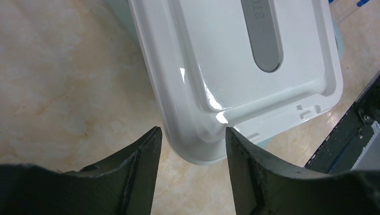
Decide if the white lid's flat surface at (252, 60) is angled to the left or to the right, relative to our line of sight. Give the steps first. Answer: Normal (right, down, forward): (0.38, 0.02, -0.92)
Result: right
